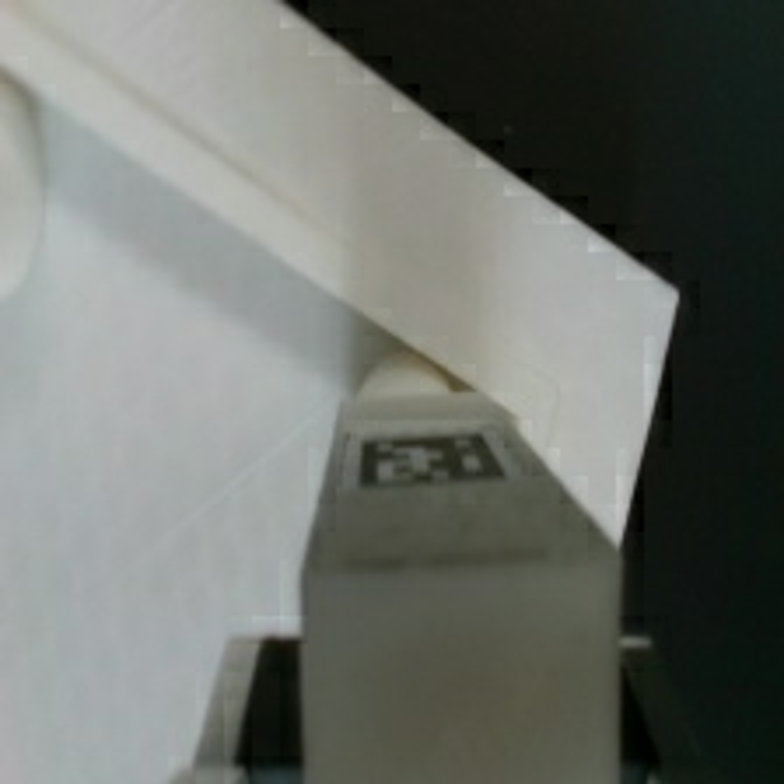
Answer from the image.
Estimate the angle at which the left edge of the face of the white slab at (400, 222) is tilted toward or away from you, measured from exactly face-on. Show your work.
Normal (right, down, forward): [0.03, 0.17, -0.99]
Result: toward by 3°
